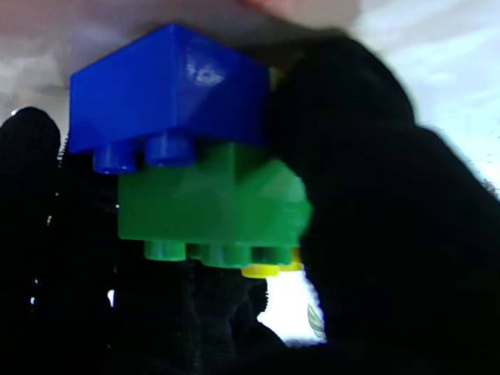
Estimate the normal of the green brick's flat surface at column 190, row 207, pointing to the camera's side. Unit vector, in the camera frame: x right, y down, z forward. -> x=-0.38, y=0.01, z=-0.93
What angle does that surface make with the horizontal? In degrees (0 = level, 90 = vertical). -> 83 degrees
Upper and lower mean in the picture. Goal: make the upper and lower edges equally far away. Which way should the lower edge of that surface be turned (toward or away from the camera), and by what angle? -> turn it 3 degrees toward the camera
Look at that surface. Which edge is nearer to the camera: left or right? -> the right edge
